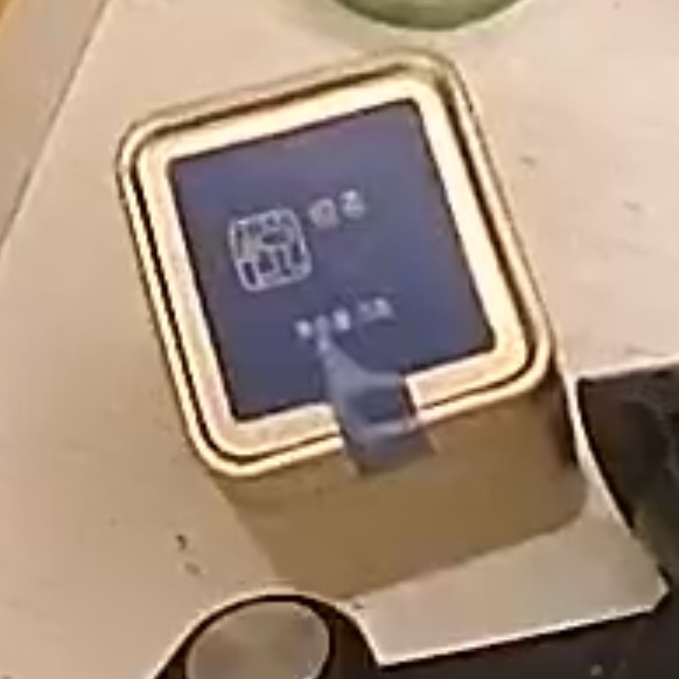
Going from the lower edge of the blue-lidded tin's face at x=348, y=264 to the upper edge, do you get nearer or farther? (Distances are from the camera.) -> farther
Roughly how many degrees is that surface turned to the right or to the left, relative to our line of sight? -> left by 9 degrees
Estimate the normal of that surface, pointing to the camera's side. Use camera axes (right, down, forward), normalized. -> (-0.16, -0.38, -0.91)
